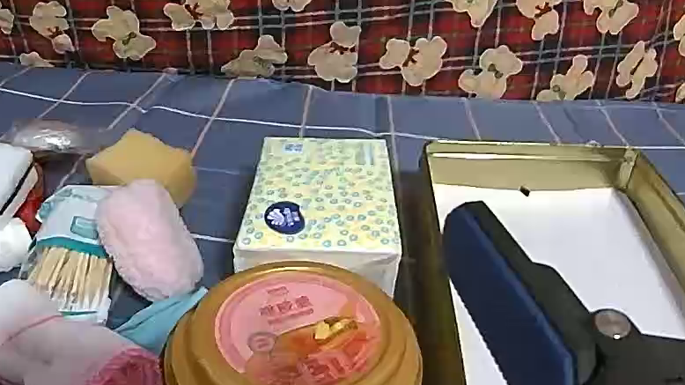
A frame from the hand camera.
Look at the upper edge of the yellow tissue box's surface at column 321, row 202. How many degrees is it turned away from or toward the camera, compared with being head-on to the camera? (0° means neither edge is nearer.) 54° away from the camera
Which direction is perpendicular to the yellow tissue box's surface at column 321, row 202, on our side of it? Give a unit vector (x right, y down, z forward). [0.06, -0.81, -0.58]
